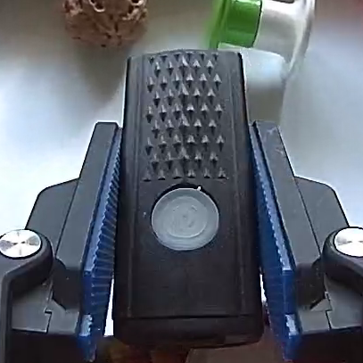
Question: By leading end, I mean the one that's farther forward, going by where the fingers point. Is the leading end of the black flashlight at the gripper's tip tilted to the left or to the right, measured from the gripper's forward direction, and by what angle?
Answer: 2 deg left

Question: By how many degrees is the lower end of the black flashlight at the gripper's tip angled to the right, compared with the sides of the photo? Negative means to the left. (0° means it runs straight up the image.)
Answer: 2

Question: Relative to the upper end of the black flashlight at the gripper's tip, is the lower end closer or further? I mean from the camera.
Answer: closer

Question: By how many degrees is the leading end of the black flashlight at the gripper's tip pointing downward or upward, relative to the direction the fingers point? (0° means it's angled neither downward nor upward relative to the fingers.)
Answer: 34 deg up

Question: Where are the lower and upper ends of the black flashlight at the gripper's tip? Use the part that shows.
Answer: 190,346 and 178,50

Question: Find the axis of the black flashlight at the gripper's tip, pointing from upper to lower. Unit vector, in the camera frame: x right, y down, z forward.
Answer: (0.03, 0.93, -0.36)

